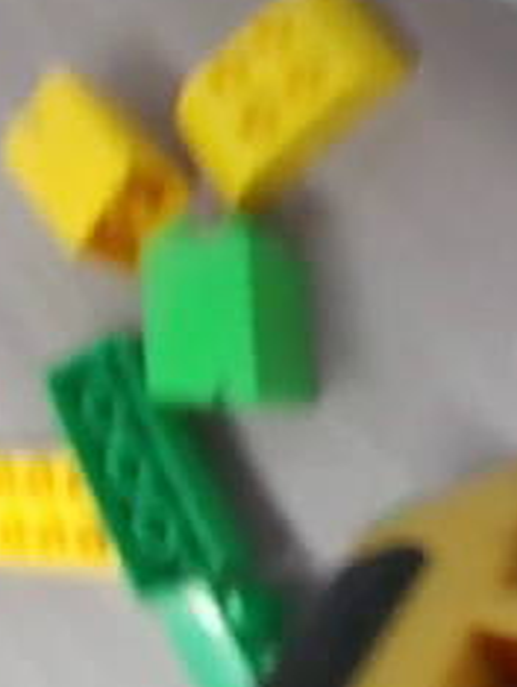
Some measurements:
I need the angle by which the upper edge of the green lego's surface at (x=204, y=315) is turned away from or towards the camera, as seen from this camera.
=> away by 8°
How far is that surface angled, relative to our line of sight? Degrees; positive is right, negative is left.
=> -30
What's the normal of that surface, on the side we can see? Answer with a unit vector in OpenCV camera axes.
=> (-0.46, -0.09, -0.89)
